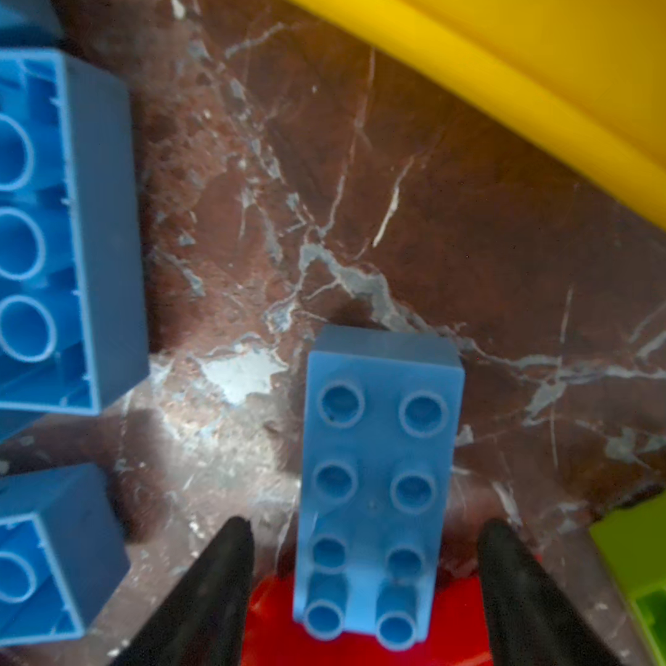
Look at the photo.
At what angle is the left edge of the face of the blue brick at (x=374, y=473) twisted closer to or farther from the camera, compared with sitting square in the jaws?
4 deg farther.

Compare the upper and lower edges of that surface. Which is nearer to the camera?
Upper.

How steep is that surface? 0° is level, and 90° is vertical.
3 deg.

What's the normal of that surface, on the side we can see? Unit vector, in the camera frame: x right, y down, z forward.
(-0.14, 0.24, -0.96)

